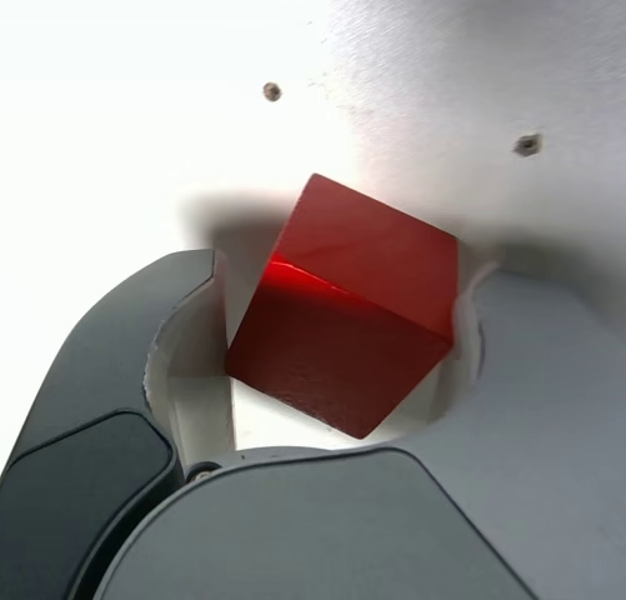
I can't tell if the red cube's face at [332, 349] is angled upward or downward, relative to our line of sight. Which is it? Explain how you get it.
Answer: Normal (right, down, forward): (-0.18, 0.52, -0.83)
Result: down
